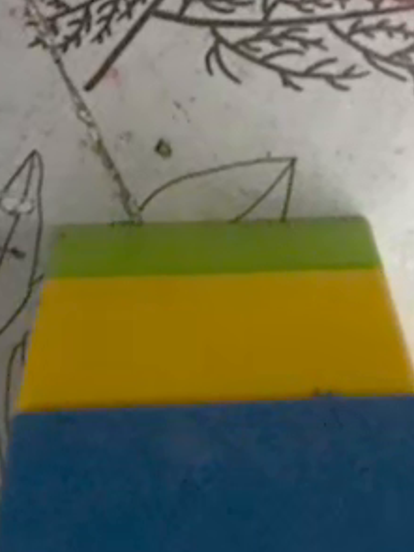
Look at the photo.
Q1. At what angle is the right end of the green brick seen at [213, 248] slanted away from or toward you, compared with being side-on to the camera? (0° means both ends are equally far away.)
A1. 0°

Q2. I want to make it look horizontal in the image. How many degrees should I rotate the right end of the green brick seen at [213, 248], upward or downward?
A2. turn it 2° downward

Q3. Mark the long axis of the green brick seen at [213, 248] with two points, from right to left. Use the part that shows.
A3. [378, 244] and [47, 253]

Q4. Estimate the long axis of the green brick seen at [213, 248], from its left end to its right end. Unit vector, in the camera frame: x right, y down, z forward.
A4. x=1.00, y=-0.02, z=0.00

